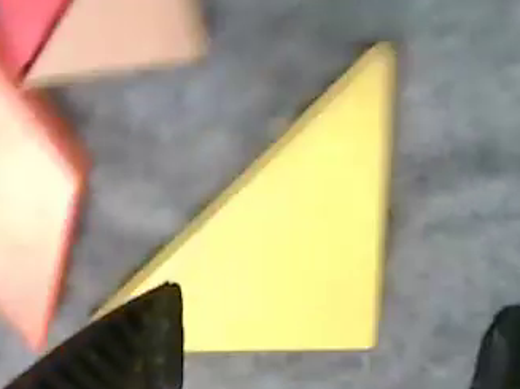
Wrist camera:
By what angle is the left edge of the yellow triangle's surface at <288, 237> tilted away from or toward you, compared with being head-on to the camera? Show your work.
Normal (right, down, forward): (0.01, 0.49, -0.87)
Result: 3° toward
